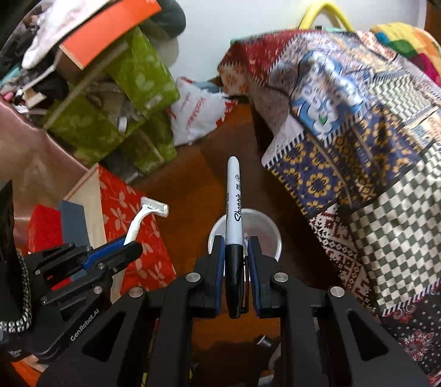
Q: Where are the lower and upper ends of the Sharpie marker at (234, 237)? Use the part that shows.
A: (235, 318) and (233, 156)
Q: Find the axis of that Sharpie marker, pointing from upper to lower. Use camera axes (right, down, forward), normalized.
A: (-0.03, 0.76, -0.65)
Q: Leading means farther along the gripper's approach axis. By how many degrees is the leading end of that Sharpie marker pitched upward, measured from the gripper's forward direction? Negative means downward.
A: 35
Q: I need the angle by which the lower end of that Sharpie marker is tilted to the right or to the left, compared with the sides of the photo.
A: 1 deg right
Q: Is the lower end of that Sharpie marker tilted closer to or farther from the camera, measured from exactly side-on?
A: Closer
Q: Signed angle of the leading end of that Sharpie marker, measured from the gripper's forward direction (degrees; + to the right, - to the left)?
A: -1
